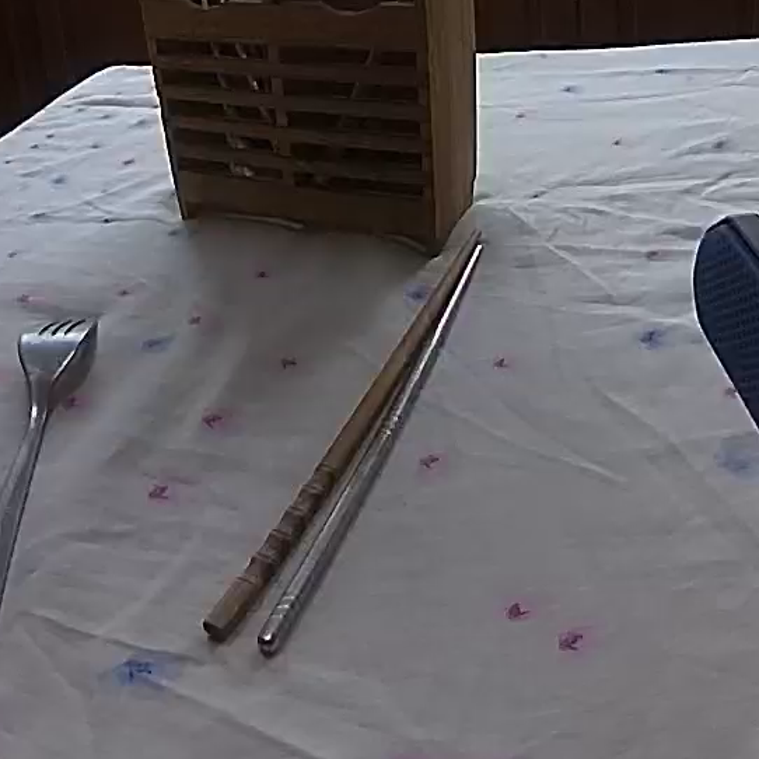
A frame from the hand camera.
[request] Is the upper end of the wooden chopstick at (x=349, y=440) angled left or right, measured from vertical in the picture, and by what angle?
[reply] 33° right.
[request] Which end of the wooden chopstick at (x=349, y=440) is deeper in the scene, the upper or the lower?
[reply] Upper.
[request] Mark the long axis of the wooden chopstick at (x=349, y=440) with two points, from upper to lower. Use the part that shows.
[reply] (x=477, y=231) and (x=209, y=638)
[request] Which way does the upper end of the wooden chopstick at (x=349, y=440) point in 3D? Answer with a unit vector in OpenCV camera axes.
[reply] x=0.36, y=-0.59, z=0.72
